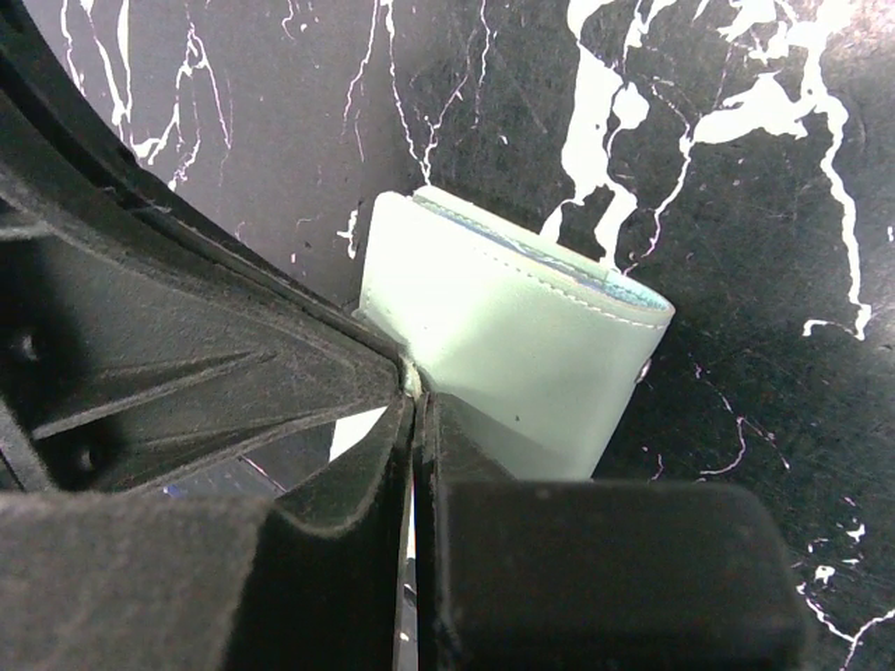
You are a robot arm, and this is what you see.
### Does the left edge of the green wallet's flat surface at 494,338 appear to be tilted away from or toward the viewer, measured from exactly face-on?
Away from the viewer.

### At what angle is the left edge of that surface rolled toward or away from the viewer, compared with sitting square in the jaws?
Away from the viewer by 35 degrees.

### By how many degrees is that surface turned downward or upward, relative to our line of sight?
Downward by 19 degrees.

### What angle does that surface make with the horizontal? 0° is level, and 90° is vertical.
3 degrees.

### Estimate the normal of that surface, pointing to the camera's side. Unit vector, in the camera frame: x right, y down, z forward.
x=-0.55, y=0.28, z=-0.79

